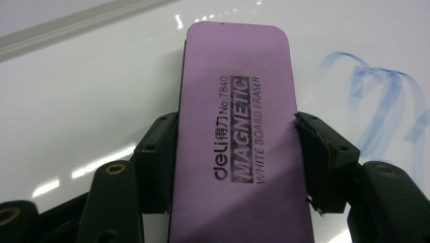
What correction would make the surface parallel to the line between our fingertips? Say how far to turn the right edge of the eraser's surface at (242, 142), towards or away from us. Turn it towards us by 3 degrees
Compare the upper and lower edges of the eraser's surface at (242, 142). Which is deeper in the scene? Upper
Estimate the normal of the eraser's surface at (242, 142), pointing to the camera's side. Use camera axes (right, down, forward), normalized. (0.05, -0.34, -0.94)
